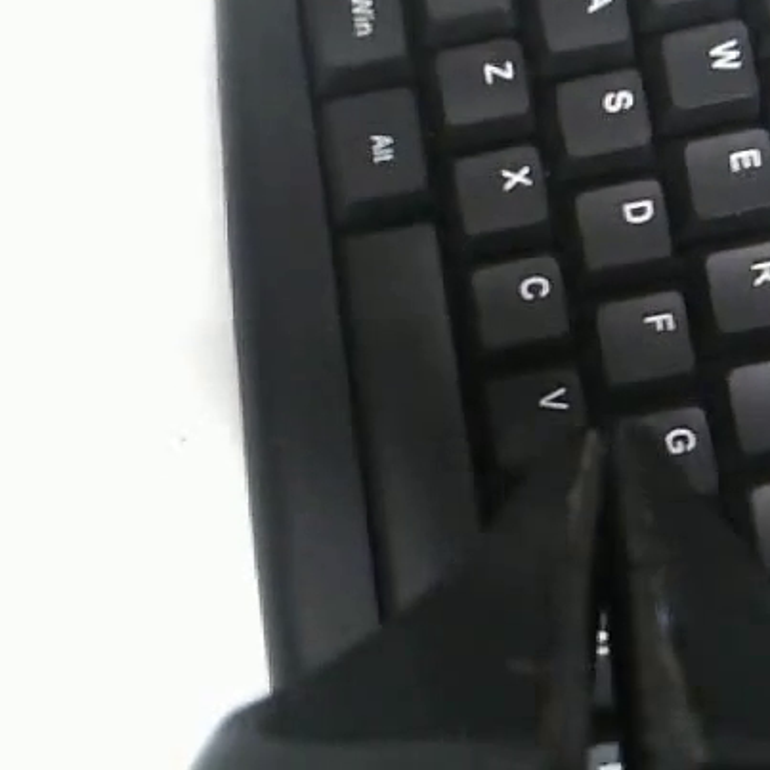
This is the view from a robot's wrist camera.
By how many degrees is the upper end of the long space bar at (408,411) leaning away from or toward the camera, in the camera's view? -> Away by 3°
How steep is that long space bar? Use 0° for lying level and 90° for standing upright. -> 0°
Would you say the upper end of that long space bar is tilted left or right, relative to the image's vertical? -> Left
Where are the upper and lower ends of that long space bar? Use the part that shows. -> (381,230) and (436,602)
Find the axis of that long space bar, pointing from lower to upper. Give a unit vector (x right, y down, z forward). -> (-0.15, -0.98, 0.09)
